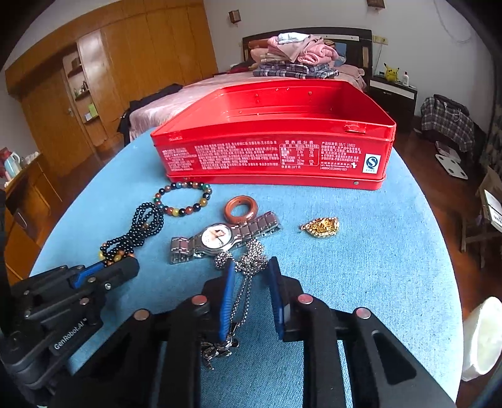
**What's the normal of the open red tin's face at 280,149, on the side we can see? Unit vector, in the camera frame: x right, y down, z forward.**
x=-0.23, y=0.70, z=-0.68

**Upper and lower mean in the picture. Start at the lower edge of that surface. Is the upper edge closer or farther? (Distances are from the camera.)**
Closer.

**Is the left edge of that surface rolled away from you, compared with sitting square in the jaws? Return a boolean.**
True

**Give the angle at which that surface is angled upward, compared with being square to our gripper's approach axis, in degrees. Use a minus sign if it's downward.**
-34

